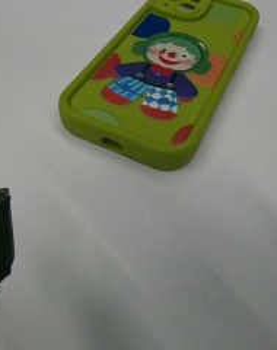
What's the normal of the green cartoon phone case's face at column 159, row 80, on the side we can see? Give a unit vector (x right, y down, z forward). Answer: [0.02, -0.56, -0.83]
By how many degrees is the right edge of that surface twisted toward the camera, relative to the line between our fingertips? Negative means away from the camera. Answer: 0
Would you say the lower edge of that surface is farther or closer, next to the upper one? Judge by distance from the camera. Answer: closer
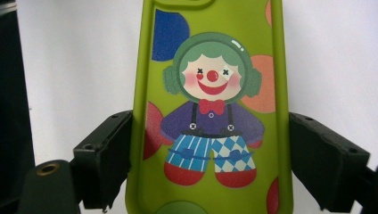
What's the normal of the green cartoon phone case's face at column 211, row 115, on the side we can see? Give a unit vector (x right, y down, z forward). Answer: [-0.01, -0.20, -0.98]
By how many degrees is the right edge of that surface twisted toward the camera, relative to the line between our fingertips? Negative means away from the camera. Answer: 1
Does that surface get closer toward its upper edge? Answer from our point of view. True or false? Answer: false
